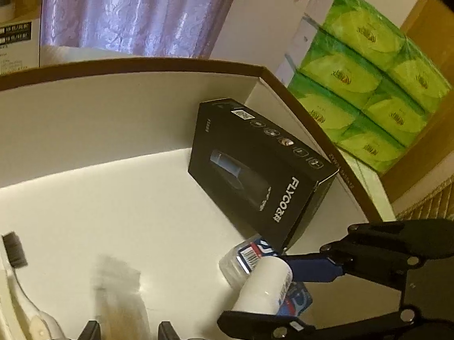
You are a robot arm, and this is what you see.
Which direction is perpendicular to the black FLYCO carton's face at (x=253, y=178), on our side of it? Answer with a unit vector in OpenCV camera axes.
(-0.68, 0.23, -0.70)
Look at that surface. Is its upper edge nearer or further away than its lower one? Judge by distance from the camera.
Nearer.
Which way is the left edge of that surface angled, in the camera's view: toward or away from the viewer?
Away.
